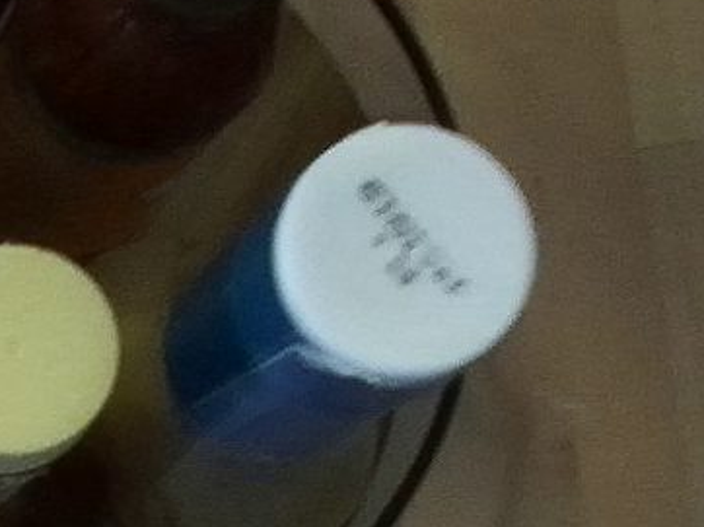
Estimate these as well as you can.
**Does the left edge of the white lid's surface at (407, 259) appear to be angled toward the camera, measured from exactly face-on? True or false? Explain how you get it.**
Normal (right, down, forward): [0.35, -0.33, -0.88]
Result: true

